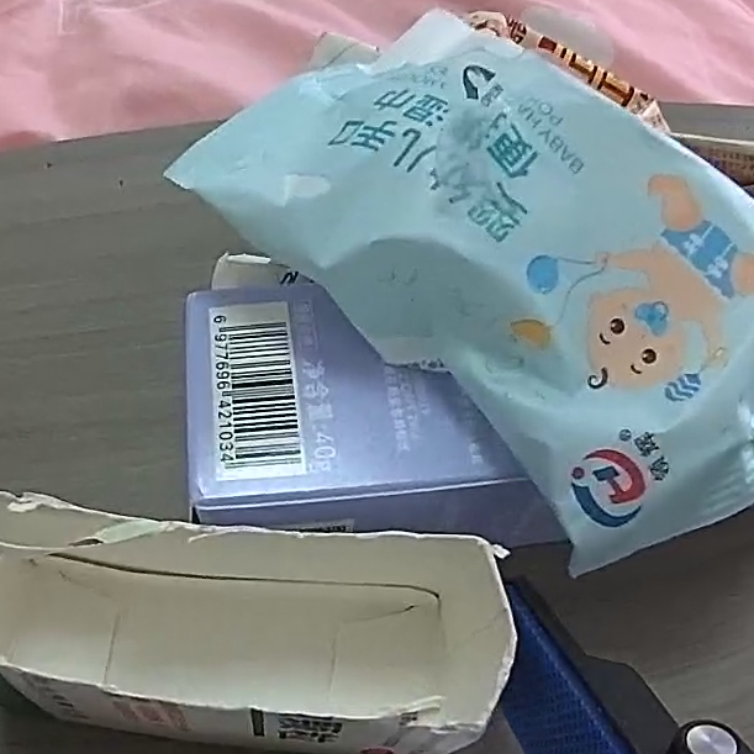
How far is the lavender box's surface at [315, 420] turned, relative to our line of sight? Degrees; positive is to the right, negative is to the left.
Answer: 1
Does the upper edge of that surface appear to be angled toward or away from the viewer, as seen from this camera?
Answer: Away
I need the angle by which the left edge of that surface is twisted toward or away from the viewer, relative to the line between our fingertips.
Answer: Away by 8 deg
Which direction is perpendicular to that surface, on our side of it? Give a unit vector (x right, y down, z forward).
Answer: [0.07, -0.55, -0.83]
